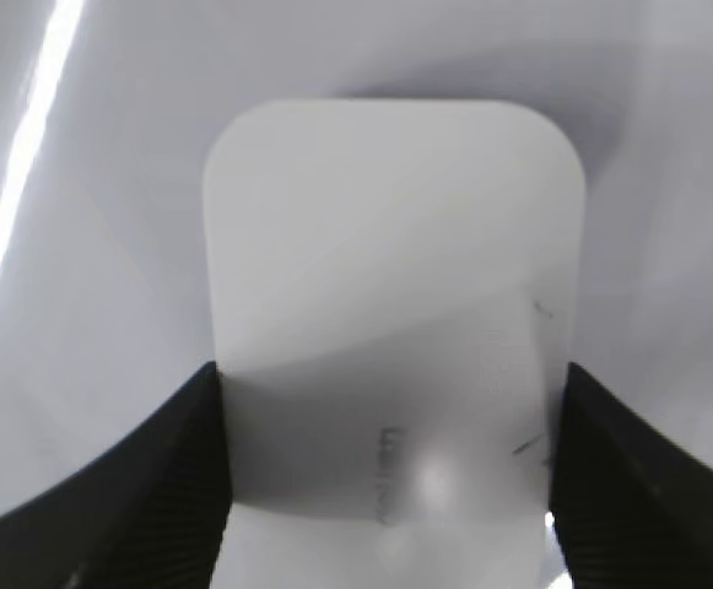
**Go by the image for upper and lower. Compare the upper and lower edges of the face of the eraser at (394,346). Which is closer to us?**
The upper edge

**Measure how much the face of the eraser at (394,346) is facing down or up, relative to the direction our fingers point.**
9° up

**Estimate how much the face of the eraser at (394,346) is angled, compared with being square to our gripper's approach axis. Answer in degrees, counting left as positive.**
3

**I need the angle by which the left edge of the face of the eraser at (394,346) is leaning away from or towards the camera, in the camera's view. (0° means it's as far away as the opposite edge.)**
2° away from the camera

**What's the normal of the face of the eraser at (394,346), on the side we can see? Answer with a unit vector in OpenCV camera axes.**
x=-0.09, y=0.30, z=-0.95

